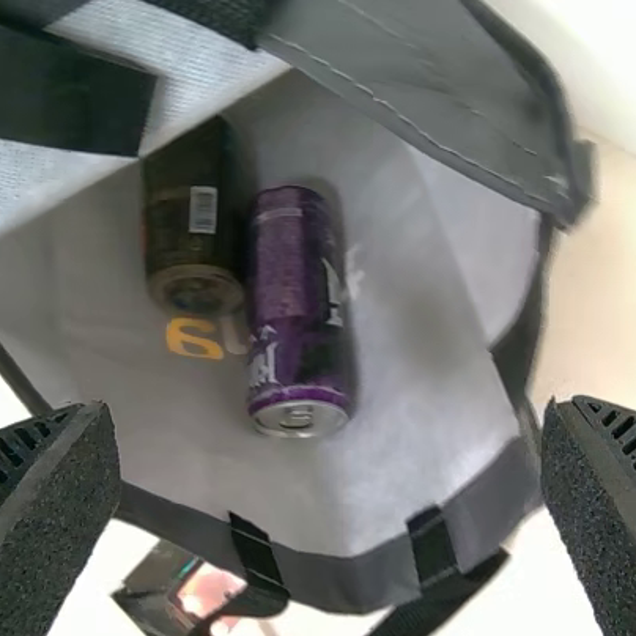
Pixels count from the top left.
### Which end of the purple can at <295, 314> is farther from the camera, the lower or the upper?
The upper end

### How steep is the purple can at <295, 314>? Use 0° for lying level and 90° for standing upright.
0°

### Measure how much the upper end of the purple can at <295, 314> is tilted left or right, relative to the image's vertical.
3° left

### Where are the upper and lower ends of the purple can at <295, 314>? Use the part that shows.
<289, 186> and <301, 438>

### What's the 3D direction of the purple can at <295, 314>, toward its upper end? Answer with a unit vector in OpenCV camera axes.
[-0.05, -0.88, 0.47]

